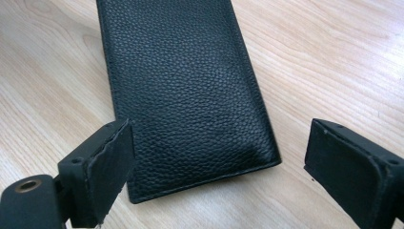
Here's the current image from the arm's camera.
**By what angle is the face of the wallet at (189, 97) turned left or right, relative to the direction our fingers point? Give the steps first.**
Normal (right, down, forward): x=0.11, y=-0.34, z=-0.93
Fingers: x=-0.01, y=-0.31, z=0.95
Result: 7 degrees right

